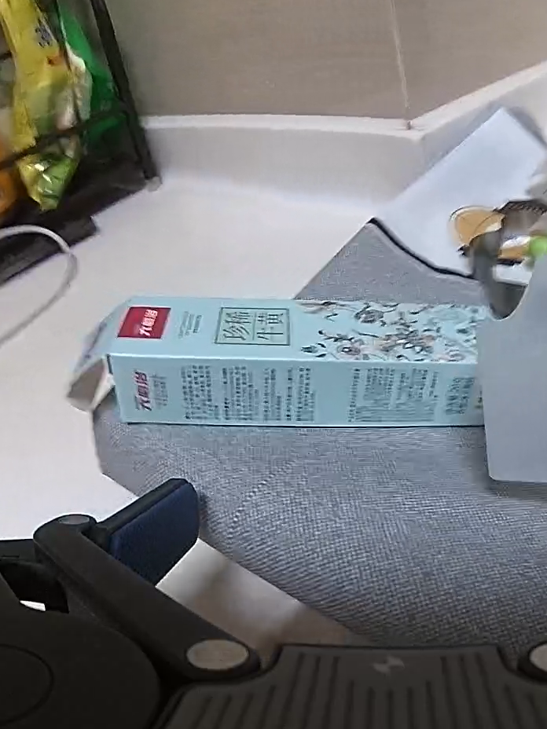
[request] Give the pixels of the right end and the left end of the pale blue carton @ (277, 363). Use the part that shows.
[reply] (486, 362) and (70, 362)
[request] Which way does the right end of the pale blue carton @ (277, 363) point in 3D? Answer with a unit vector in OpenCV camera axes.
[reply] [1.00, 0.00, -0.08]
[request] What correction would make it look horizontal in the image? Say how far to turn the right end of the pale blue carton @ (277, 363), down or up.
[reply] 0 degrees
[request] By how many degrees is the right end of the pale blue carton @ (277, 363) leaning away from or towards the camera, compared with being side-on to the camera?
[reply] towards by 5 degrees
